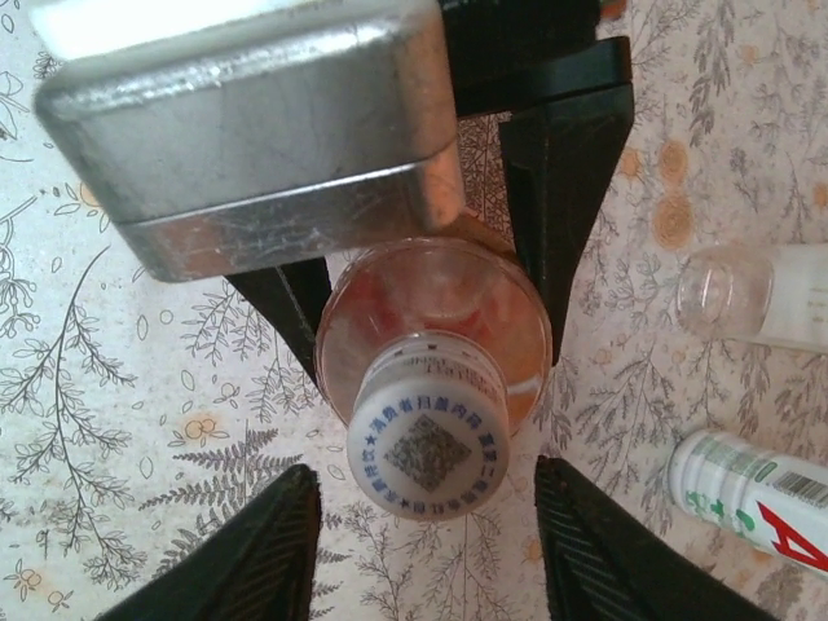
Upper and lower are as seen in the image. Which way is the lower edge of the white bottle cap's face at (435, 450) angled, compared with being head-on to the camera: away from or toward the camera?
away from the camera
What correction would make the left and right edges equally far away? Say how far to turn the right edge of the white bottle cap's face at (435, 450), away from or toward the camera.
0°
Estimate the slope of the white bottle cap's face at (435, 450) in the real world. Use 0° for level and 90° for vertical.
27°
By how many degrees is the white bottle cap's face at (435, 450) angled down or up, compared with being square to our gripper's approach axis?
8° up
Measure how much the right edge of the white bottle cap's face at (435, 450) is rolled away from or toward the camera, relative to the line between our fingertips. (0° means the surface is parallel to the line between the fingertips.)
2° toward the camera
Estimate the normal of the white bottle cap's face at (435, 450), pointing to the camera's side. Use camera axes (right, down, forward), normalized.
(-0.04, 0.32, -0.95)
